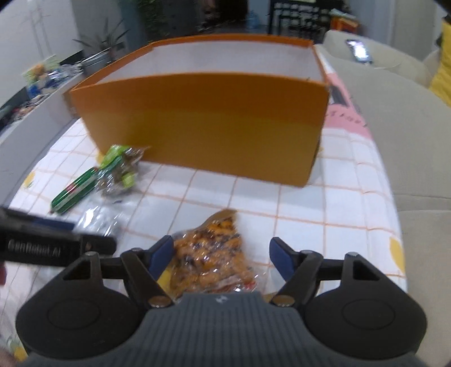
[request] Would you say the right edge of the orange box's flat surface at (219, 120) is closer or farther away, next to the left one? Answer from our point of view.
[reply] Closer.
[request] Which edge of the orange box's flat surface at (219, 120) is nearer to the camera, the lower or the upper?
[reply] The upper edge.
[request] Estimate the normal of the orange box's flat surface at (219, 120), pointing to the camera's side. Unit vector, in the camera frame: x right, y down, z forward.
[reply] (-0.28, 0.73, -0.62)
